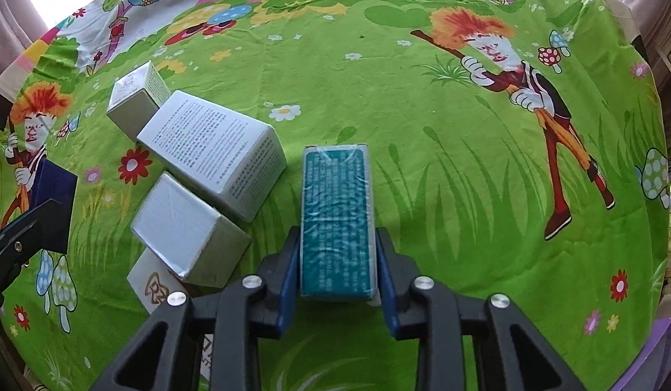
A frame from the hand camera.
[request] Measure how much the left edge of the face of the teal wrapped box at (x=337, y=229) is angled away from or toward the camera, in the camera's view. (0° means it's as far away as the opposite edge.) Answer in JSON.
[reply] {"direction": "away", "degrees": 6}
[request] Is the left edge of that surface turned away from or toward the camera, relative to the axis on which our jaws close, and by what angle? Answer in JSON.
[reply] {"direction": "away", "degrees": 5}
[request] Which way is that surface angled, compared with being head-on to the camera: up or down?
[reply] up
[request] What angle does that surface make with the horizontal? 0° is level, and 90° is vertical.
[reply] 4°
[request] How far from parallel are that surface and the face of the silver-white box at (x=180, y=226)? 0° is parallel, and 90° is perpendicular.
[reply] 4°
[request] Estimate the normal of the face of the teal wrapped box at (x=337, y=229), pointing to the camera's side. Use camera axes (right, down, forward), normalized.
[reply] (-0.10, -0.38, -0.92)
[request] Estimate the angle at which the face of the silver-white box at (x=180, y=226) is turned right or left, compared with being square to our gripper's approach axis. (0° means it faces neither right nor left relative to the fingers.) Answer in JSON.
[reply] {"direction": "left", "degrees": 2}
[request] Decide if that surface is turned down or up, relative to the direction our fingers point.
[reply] up
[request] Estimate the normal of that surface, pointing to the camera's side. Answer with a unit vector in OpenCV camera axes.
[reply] (-0.04, -0.36, -0.93)
